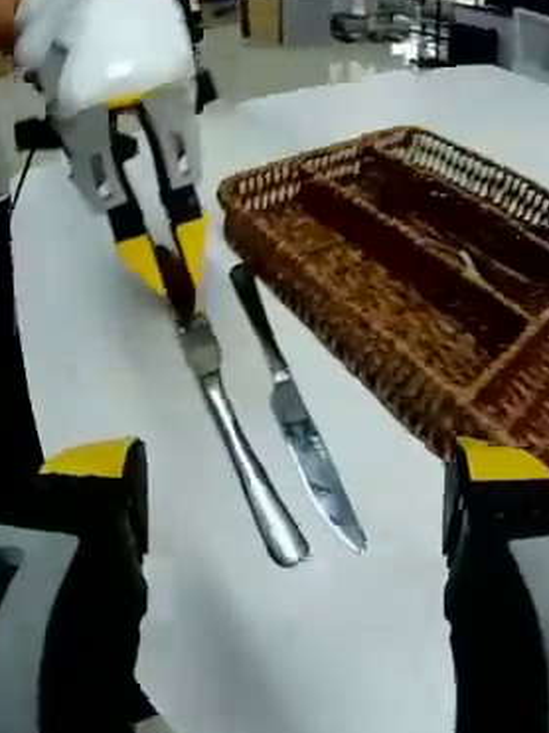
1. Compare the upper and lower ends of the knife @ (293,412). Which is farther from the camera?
Upper.
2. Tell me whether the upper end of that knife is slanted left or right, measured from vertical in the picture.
Left.
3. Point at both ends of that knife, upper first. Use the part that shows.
(238,264) and (352,555)
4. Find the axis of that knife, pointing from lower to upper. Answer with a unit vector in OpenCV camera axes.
x=-0.28, y=-0.77, z=0.58
